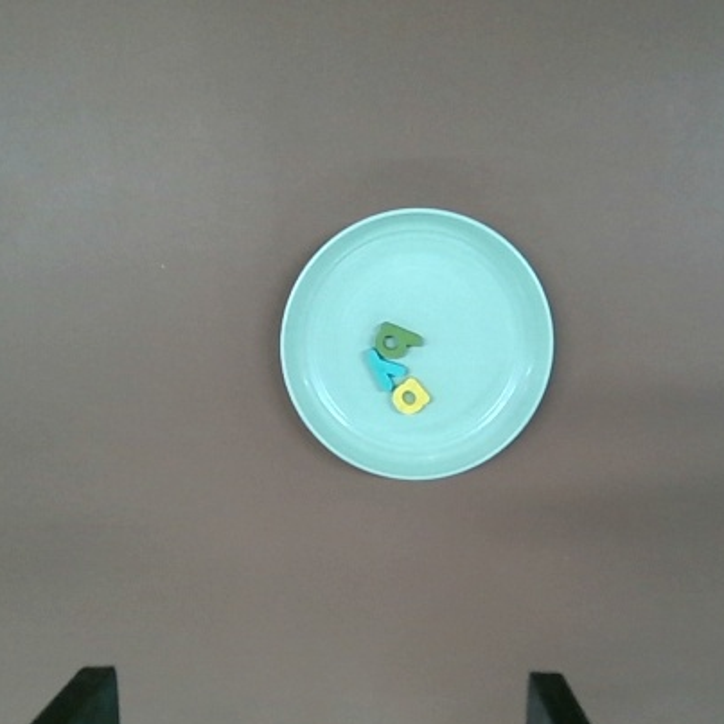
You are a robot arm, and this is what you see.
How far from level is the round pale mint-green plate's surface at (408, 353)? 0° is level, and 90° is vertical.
1 degree
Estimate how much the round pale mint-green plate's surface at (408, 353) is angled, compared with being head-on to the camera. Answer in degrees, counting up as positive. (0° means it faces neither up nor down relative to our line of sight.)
-7
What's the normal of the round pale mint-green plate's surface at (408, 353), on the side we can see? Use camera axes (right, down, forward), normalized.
(-0.03, 0.14, -0.99)
